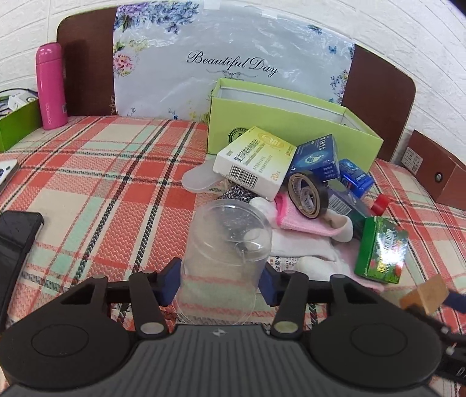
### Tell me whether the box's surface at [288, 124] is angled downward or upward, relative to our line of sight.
Down.

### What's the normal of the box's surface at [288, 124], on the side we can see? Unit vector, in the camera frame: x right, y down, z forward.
x=-0.03, y=0.65, z=-0.76

